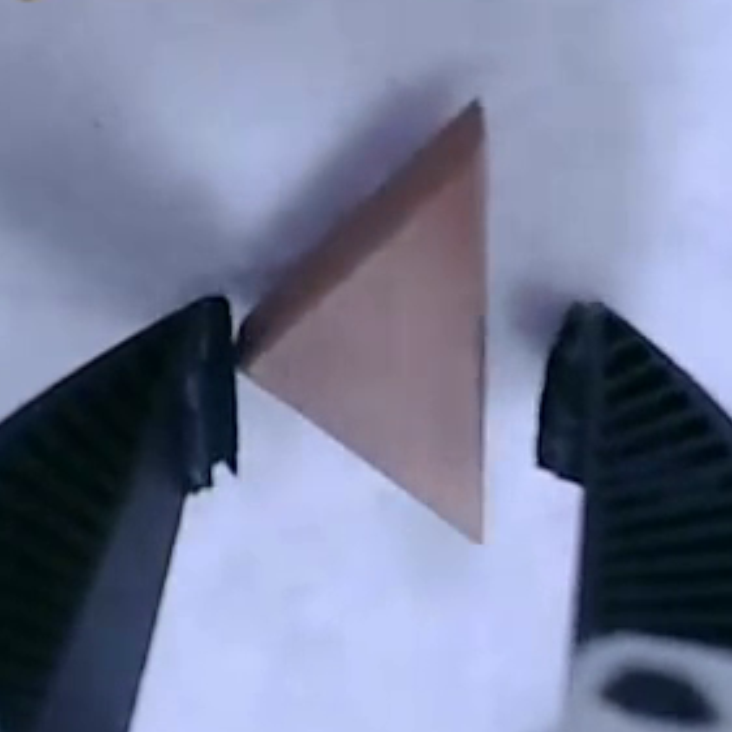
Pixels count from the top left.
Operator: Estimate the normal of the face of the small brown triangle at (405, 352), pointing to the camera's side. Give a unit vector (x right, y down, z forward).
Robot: [0.03, 0.52, -0.85]
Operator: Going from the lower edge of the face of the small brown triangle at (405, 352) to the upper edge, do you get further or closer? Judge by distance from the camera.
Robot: Closer
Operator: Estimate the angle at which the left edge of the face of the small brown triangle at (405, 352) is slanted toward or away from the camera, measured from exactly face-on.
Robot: Toward the camera by 4°
